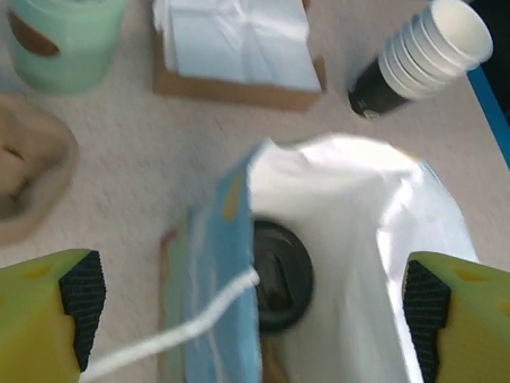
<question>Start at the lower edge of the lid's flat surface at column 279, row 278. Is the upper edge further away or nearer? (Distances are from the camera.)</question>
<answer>Further away</answer>
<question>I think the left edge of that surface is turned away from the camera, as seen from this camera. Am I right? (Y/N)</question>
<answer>N</answer>
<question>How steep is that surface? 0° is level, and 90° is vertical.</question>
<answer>4°</answer>
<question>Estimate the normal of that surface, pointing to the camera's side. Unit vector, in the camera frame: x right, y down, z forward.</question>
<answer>x=0.36, y=-0.34, z=-0.87</answer>
